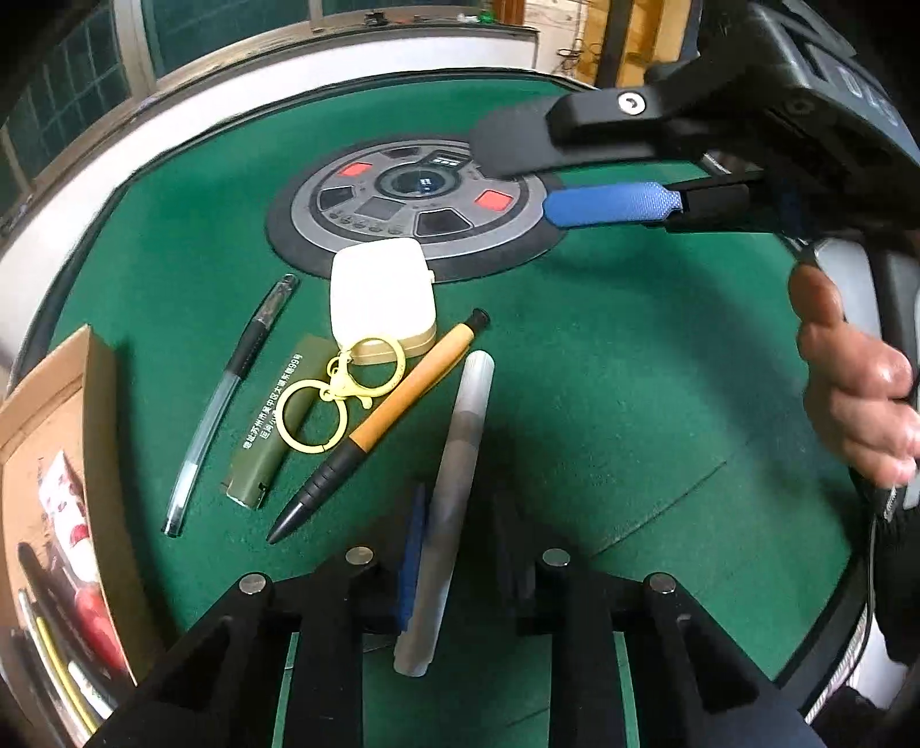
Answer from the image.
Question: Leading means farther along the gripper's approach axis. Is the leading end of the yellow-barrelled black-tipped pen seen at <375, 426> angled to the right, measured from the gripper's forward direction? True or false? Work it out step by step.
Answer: Ends: upper <485, 312>; lower <269, 543>
Axis, lower to upper (right, down, forward): (0.62, -0.67, 0.40)
Fingers: (-0.02, -0.20, 0.98)
Result: True.

